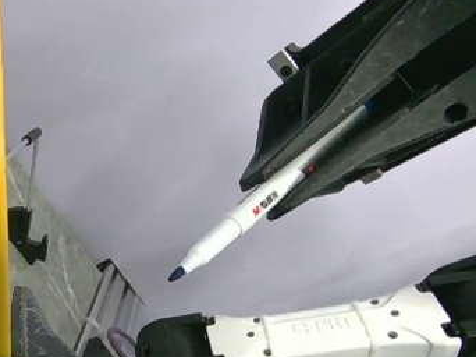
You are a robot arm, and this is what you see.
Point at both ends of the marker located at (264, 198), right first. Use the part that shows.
(372, 101) and (170, 282)
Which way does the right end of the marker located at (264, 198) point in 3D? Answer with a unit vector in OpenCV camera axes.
[0.59, -0.53, 0.61]
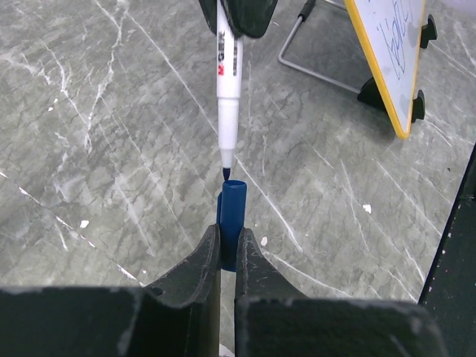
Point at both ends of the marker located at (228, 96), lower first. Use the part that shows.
(227, 179) and (228, 0)
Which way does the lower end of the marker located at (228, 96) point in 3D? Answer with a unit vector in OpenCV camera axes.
[-0.02, 0.94, 0.33]
